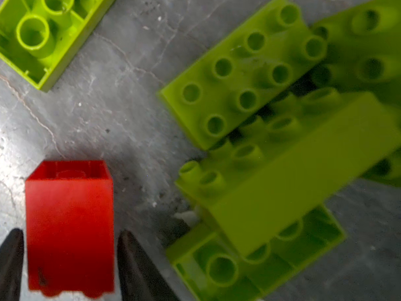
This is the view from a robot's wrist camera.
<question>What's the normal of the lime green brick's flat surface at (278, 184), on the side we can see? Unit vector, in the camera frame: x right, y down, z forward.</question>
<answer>x=0.44, y=0.11, z=-0.89</answer>
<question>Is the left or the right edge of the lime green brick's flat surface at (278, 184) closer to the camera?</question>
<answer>the left edge</answer>
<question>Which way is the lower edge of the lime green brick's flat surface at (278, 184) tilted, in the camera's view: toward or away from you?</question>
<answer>away from me</answer>
